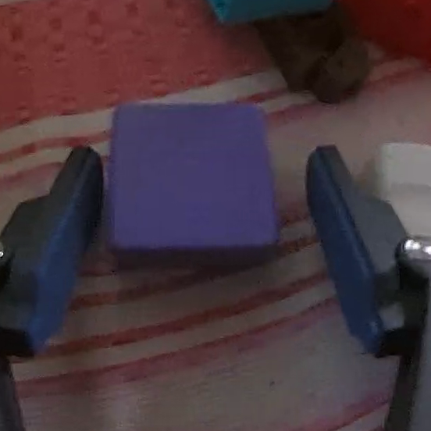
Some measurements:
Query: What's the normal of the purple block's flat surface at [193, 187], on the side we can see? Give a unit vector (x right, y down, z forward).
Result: [0.02, -0.31, -0.95]
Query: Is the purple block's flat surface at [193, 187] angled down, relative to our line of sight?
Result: No.
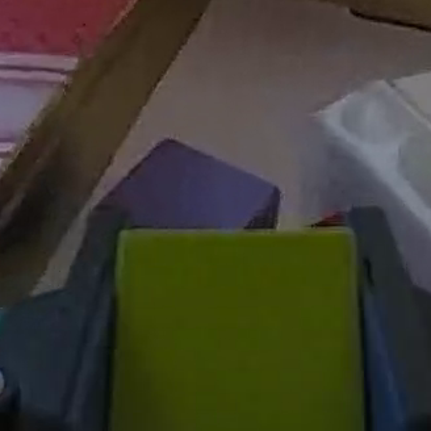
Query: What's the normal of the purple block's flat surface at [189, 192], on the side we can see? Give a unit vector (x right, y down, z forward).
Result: [0.00, -0.68, -0.73]
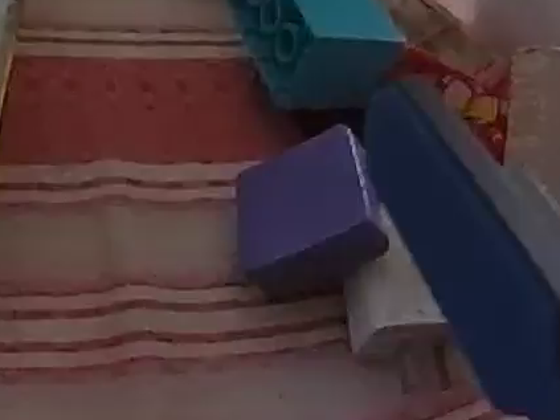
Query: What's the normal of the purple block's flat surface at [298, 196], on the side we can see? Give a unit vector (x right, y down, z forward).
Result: [-0.48, -0.46, -0.75]
